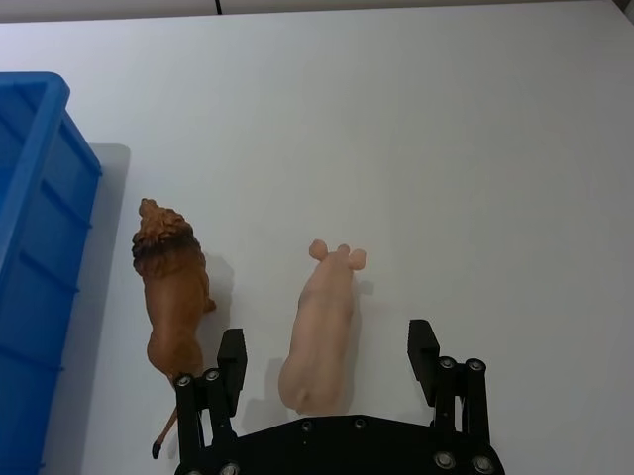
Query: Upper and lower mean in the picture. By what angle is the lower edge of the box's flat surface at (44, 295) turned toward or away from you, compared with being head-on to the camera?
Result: Toward by 6 degrees.
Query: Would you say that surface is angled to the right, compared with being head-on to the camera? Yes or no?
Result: Yes.
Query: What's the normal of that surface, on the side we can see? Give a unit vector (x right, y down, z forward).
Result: [0.99, -0.07, 0.12]
